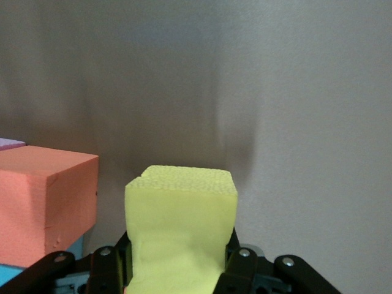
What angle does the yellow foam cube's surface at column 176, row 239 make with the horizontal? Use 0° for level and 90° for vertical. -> 4 degrees
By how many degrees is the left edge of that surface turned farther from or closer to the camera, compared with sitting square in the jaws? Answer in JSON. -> {"direction": "none", "degrees": 0}
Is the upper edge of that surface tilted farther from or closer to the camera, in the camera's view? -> closer
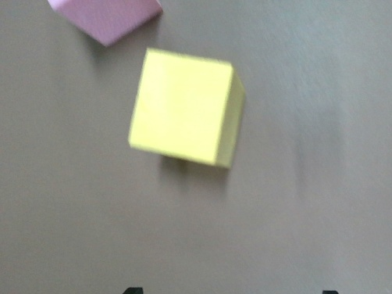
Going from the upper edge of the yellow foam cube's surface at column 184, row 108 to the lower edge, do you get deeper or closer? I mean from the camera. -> closer
